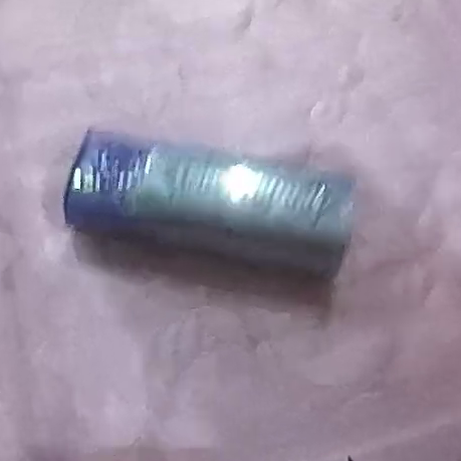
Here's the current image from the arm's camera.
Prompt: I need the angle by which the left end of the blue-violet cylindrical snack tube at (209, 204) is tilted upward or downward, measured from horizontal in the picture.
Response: upward by 12 degrees

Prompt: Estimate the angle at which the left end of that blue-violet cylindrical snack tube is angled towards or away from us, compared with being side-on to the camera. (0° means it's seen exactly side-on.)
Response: away from us by 4 degrees

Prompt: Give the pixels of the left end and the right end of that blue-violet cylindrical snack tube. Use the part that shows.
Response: (66, 177) and (351, 237)

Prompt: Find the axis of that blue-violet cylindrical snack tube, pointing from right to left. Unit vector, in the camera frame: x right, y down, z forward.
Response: (-0.98, -0.21, 0.02)

